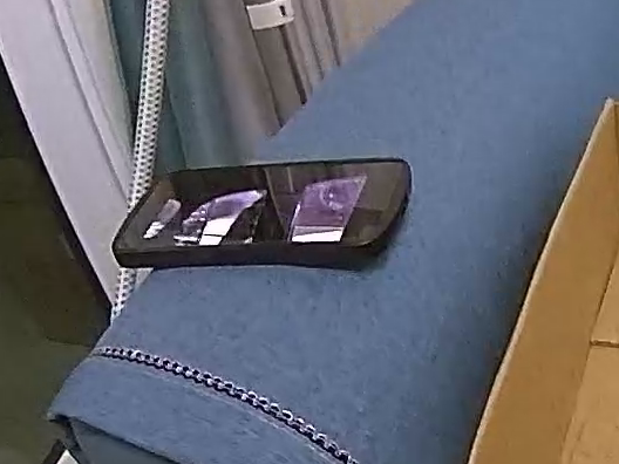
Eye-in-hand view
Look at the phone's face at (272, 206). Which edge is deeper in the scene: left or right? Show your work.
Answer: Normal (right, down, forward): [-0.24, -0.79, -0.57]
Result: The left edge
